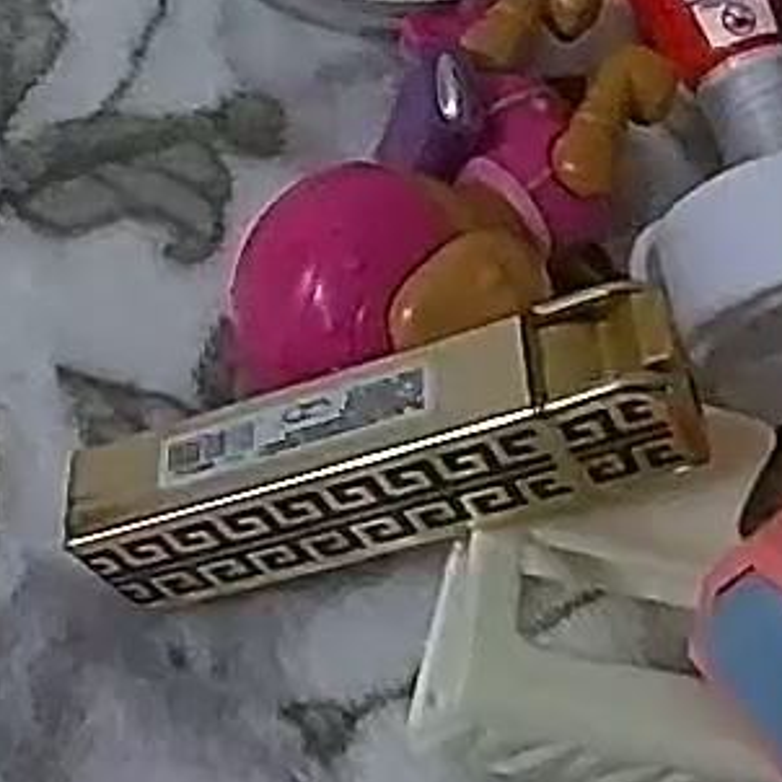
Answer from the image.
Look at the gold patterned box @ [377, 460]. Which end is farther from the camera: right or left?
Left.
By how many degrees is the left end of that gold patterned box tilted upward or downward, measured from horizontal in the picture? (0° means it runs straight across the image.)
Down by 17°.
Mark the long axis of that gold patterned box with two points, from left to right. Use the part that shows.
[68, 555] and [685, 361]
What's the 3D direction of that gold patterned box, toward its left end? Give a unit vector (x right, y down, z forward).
x=-0.92, y=0.30, z=0.26
